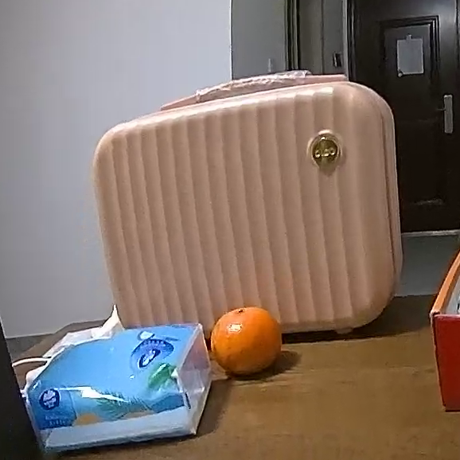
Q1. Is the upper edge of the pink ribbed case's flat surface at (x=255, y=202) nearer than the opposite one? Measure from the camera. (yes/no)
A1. Yes.

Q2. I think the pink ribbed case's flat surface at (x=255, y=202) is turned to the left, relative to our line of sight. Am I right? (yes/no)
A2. Yes.

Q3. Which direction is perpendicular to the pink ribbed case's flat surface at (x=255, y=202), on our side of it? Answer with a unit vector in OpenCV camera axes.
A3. x=-0.37, y=0.18, z=-0.91

